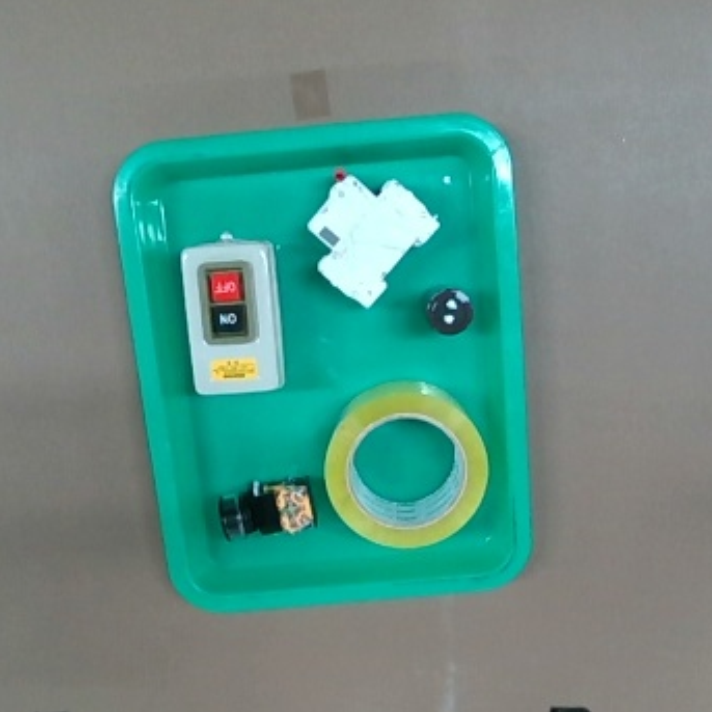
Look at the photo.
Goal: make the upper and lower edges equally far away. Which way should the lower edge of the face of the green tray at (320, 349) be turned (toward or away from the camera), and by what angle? Turn it 8 deg toward the camera
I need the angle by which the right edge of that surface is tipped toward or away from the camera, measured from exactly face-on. 3 deg toward
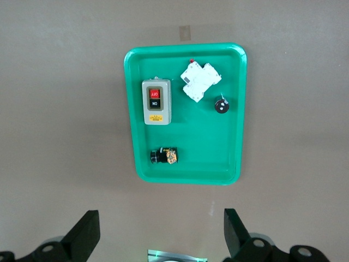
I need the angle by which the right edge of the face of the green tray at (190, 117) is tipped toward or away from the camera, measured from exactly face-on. 5 deg toward
